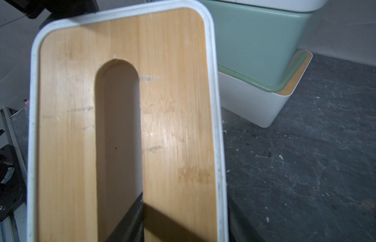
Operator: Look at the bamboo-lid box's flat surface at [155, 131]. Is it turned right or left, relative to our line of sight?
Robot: Left
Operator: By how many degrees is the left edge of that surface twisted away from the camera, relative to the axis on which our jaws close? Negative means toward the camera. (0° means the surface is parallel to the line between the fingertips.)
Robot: 5
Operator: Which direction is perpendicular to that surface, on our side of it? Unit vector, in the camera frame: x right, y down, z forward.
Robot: x=-0.09, y=-0.08, z=-0.99
